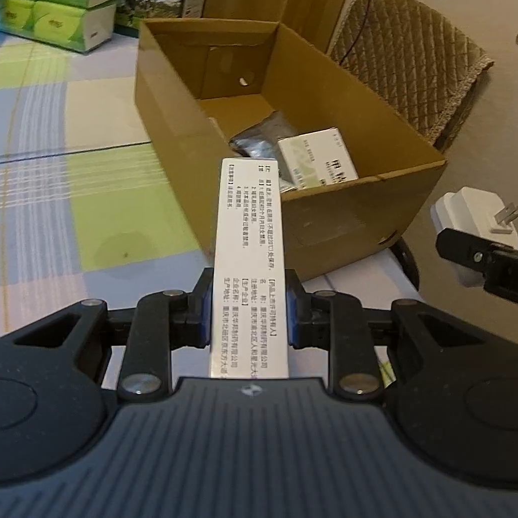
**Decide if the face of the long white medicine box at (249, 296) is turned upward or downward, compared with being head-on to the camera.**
up

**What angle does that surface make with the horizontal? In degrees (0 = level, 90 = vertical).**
17 deg

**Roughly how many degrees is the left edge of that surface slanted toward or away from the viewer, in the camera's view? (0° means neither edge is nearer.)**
1 deg away

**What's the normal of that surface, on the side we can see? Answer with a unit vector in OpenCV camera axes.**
[0.00, -0.47, -0.88]

